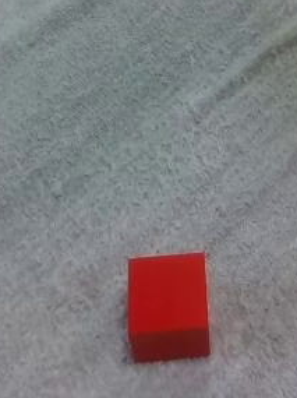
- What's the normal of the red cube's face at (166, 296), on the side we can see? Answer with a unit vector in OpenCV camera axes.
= [-0.10, -0.49, -0.86]
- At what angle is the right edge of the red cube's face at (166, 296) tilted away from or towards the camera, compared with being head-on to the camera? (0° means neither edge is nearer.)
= Towards the camera by 5 degrees
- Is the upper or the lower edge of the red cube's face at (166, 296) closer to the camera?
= The lower edge
